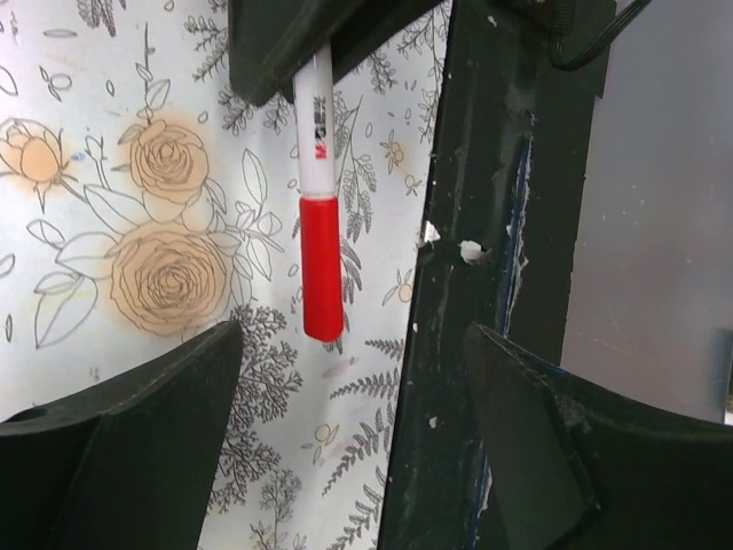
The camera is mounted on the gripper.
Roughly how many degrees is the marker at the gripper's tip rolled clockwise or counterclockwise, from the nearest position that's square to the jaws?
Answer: 0 degrees
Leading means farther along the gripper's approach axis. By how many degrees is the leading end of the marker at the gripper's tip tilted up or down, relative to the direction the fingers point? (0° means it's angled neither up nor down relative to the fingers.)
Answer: 58 degrees up
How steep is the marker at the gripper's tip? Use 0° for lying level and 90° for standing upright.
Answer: 12 degrees
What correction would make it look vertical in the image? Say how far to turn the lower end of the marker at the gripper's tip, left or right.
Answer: Turn it 2 degrees left
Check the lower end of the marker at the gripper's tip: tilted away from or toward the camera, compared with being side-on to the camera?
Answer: Away
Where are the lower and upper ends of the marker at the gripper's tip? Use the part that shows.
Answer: (322,341) and (315,46)
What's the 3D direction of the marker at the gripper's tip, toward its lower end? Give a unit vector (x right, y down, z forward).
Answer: x=0.00, y=0.95, z=0.31
